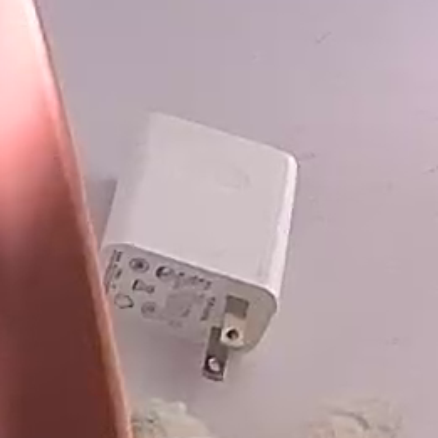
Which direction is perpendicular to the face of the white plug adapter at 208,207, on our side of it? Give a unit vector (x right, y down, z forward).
x=0.19, y=-0.57, z=-0.80
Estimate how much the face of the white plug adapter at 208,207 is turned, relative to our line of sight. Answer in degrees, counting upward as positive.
36
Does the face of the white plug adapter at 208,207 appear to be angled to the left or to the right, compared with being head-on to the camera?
Right.
